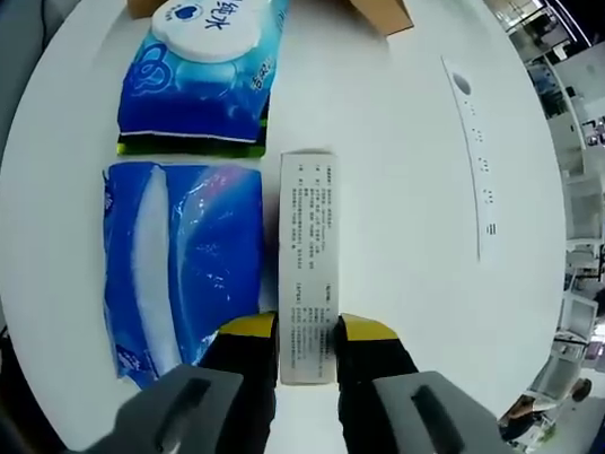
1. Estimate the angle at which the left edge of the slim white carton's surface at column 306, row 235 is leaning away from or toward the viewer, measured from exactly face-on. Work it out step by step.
Normal (right, down, forward): [0.02, -0.02, -1.00]
Result: 2° toward the viewer
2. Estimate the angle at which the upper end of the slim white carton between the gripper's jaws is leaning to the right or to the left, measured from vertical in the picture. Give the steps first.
Ends: upper column 309, row 150; lower column 309, row 385
Result: 0°
